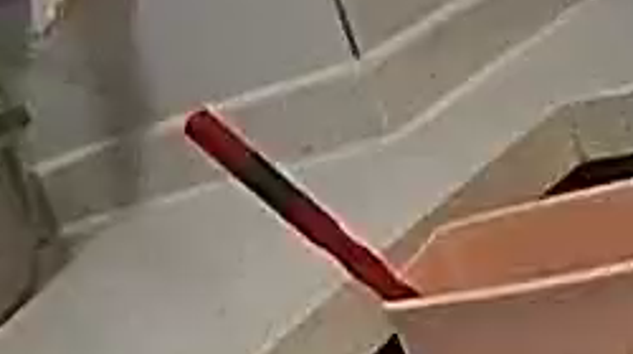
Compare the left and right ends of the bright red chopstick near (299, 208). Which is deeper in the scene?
right
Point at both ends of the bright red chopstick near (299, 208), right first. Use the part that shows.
(410, 301) and (189, 115)
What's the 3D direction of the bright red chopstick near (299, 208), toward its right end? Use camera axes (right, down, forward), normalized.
x=0.74, y=0.63, z=0.24
